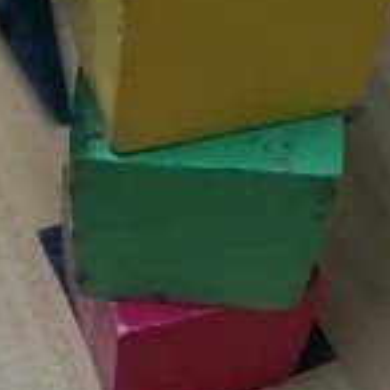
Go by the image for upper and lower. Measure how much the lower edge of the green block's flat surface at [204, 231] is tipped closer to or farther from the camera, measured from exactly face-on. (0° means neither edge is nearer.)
Farther by 57°
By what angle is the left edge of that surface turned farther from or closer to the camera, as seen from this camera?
0°
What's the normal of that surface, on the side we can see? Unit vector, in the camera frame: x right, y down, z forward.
[0.00, 0.82, -0.57]
